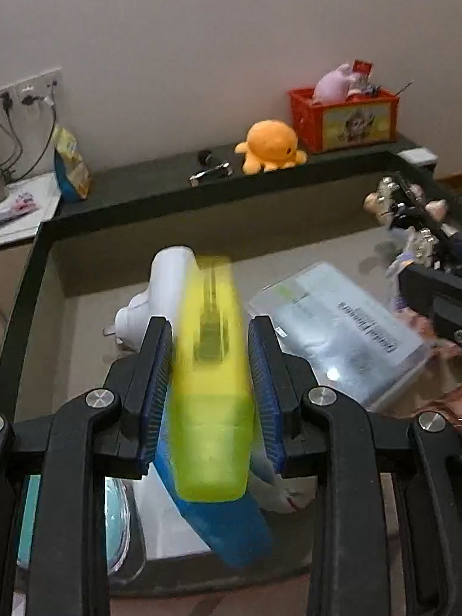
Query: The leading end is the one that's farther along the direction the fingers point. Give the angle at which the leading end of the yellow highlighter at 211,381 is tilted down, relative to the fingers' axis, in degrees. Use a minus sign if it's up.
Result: -26
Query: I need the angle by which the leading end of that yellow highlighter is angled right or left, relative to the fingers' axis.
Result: right by 1°
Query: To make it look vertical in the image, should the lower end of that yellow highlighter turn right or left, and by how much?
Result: 0°
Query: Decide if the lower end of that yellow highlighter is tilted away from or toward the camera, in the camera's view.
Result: toward
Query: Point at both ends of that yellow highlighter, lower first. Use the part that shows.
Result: 210,502 and 211,259
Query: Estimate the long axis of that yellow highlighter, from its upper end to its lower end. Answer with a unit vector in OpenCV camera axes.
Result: x=0.03, y=0.80, z=-0.60
